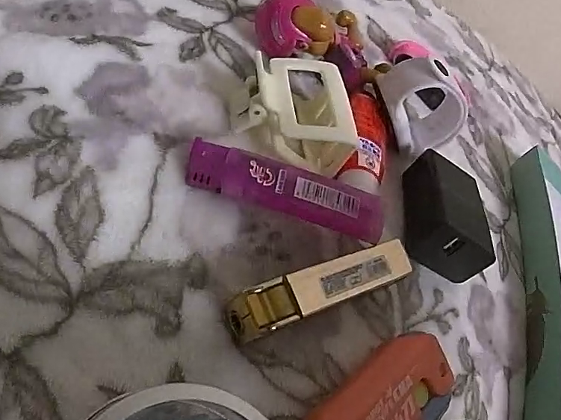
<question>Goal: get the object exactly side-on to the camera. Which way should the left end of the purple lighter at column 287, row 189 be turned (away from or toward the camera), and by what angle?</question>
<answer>Turn it 7° away from the camera</answer>
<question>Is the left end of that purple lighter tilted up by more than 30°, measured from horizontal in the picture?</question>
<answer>No</answer>
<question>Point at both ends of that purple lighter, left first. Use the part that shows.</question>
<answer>column 188, row 159 and column 384, row 225</answer>
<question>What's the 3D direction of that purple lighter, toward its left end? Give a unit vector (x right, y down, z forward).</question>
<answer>x=-0.95, y=-0.30, z=-0.11</answer>
